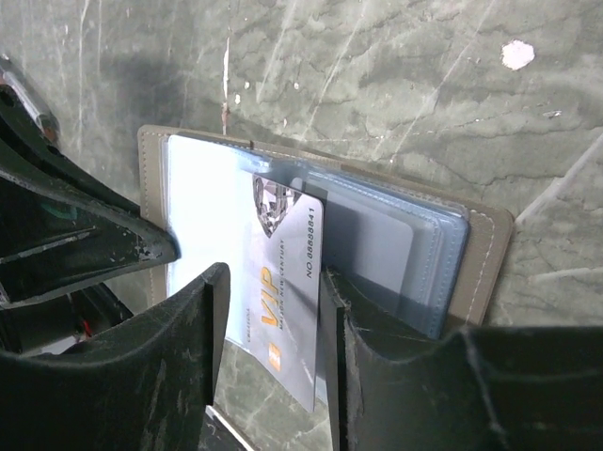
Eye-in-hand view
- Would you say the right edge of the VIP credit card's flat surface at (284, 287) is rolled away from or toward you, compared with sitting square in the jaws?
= Toward
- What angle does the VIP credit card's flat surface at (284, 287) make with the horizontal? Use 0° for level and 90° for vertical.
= 3 degrees
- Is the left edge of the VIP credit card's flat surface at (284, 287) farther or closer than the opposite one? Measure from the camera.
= Farther
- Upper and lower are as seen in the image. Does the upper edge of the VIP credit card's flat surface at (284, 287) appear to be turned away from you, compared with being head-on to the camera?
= No
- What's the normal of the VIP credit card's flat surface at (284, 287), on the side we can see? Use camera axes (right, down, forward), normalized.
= x=-0.72, y=0.20, z=-0.66
